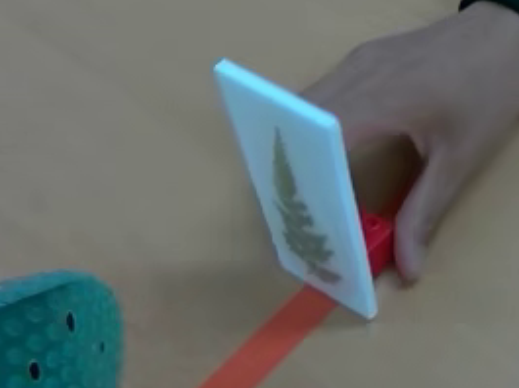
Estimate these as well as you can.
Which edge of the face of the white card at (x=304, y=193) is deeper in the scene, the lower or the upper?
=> Lower.
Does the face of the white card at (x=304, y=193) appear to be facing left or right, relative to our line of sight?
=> Left.
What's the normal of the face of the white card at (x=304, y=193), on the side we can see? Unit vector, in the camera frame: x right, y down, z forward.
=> (-0.68, 0.61, -0.40)
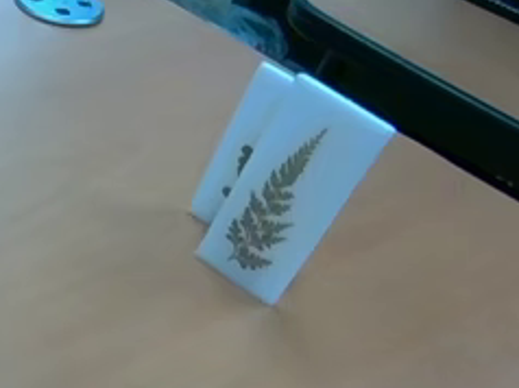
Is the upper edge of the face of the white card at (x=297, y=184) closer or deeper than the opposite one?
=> Closer.
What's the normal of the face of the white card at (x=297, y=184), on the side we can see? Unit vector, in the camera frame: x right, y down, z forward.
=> (-0.44, 0.26, -0.86)
